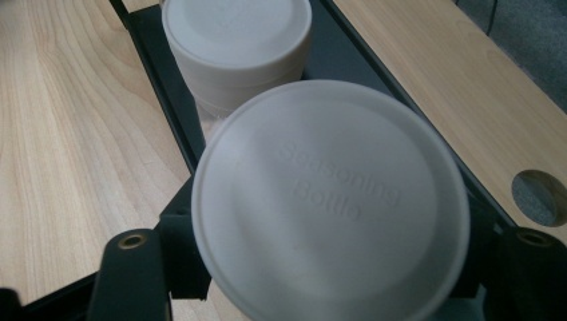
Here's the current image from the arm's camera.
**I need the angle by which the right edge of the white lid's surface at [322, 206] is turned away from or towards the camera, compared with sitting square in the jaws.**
2° towards the camera

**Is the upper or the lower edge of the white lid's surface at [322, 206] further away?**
The upper edge

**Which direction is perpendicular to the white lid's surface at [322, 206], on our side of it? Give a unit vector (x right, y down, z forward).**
(-0.02, -0.37, -0.93)

